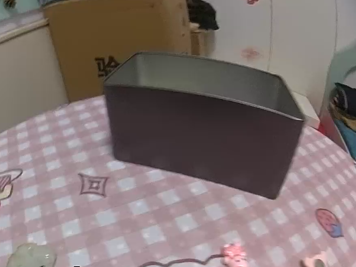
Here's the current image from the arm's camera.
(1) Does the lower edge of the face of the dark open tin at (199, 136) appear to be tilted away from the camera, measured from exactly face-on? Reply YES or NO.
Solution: YES
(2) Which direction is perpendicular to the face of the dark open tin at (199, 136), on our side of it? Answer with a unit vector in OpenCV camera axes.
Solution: x=-0.19, y=0.52, z=-0.83
